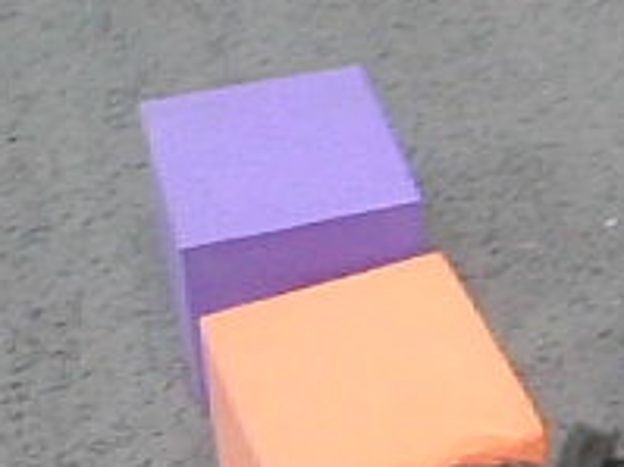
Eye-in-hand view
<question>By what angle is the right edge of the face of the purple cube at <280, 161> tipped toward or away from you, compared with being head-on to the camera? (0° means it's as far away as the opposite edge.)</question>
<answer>7° toward</answer>
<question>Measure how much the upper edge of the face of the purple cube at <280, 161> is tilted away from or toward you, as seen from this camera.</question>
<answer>51° away</answer>
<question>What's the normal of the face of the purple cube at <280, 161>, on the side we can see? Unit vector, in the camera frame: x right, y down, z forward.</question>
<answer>[-0.06, -0.74, -0.67]</answer>
